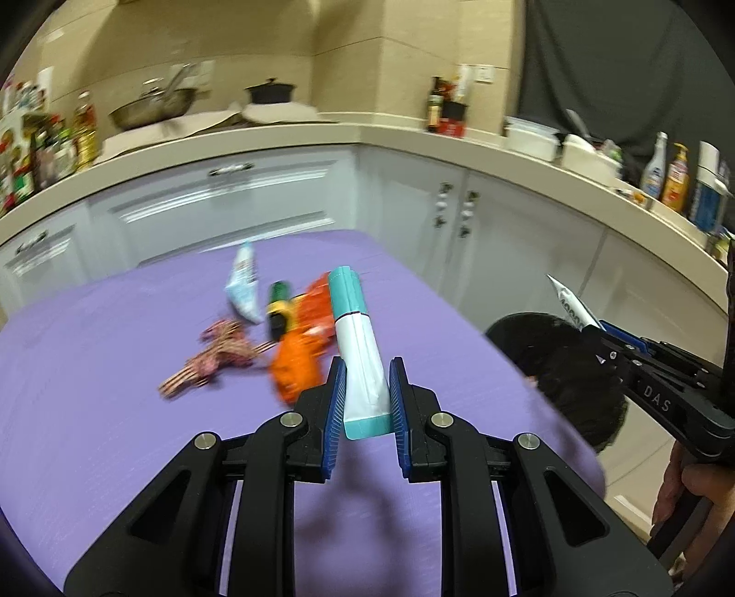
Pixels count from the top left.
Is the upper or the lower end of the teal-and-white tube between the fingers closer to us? lower
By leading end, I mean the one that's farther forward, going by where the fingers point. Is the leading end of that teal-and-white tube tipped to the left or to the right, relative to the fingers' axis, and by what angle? left by 15°
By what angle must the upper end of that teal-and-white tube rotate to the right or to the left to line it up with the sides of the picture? turn it right by 12°
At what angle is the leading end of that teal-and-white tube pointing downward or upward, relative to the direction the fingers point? up by 37°
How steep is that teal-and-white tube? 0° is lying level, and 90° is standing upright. 15°
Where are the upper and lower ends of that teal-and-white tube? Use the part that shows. (341, 266) and (377, 435)
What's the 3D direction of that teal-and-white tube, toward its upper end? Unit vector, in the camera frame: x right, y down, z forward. [-0.20, -0.78, 0.59]
